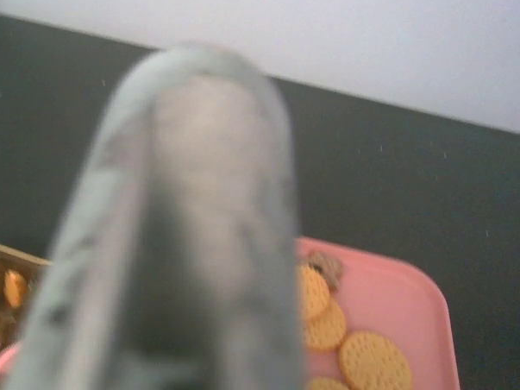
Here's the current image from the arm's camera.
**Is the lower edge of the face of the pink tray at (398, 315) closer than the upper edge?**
yep

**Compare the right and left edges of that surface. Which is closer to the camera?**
the left edge

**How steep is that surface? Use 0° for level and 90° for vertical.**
1°

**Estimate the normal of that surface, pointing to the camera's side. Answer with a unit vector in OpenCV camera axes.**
x=0.13, y=-0.63, z=-0.77

